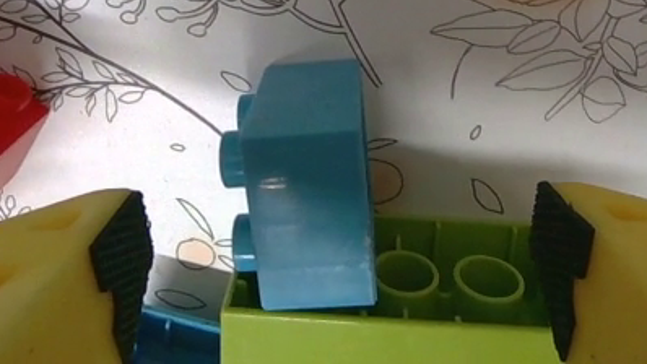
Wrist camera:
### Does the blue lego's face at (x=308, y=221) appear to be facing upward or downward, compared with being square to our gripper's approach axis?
Up

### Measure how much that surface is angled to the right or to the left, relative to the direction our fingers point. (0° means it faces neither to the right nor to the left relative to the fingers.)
Left by 3 degrees

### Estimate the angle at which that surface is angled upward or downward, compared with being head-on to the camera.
Down by 34 degrees

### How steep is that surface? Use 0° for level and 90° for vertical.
1 degree

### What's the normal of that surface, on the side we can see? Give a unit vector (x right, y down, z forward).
(-0.06, 0.50, -0.86)

